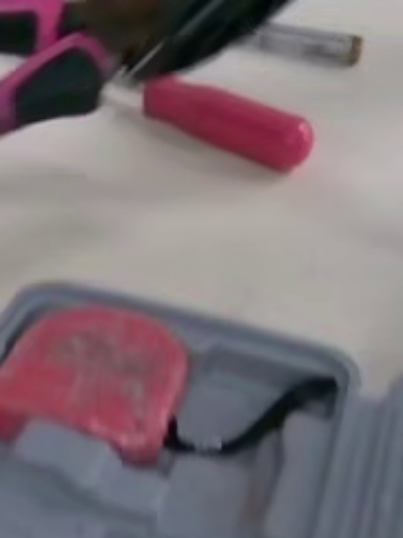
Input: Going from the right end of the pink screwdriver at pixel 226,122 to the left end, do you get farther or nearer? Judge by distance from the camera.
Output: farther
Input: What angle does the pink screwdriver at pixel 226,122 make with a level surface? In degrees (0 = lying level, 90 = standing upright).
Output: 3°
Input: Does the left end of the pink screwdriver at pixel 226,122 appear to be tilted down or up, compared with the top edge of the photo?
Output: up
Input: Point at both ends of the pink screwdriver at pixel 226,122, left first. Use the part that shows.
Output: 143,90 and 310,154
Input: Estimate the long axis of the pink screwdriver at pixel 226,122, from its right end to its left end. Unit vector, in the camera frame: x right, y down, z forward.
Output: [-0.85, -0.38, 0.36]
